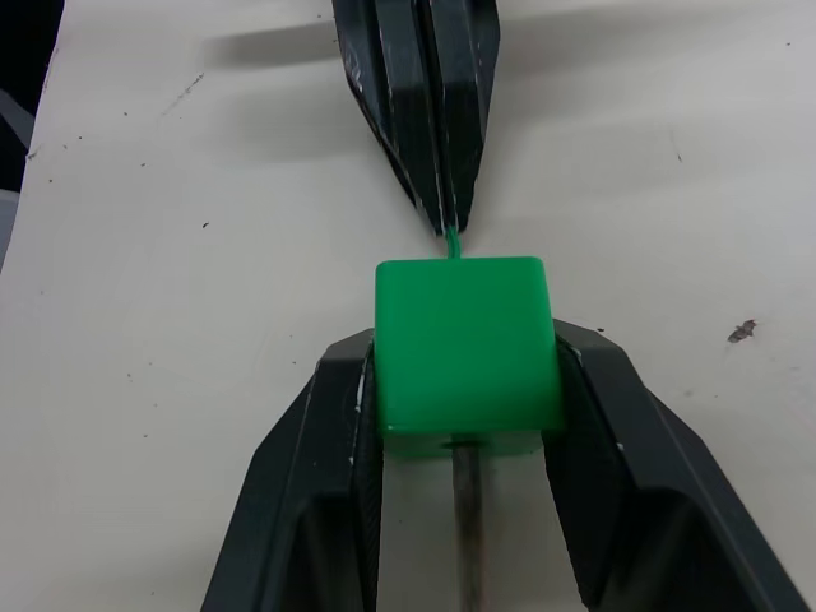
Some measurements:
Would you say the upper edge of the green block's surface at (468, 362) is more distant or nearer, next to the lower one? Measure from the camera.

more distant

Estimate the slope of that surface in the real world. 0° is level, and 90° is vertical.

0°

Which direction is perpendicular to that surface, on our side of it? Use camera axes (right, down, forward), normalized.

x=-0.06, y=-0.42, z=-0.91

